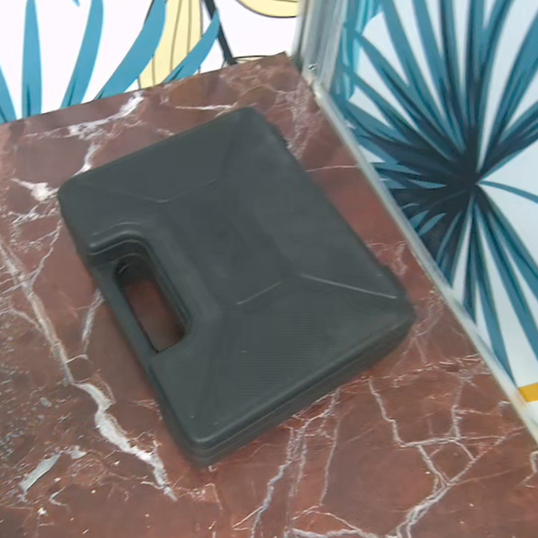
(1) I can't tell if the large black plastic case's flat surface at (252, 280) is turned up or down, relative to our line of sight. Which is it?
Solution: up
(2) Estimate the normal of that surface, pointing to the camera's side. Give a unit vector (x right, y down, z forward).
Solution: x=0.10, y=-0.57, z=-0.82
